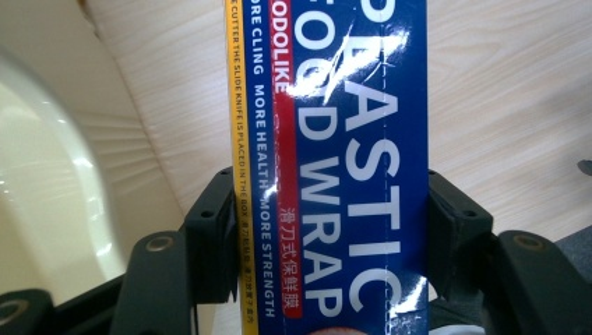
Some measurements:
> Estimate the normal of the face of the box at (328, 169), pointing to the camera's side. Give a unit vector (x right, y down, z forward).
[0.04, 0.06, -1.00]
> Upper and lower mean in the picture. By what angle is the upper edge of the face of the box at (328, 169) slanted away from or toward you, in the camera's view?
4 degrees toward.
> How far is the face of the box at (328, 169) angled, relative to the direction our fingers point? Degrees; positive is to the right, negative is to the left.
2
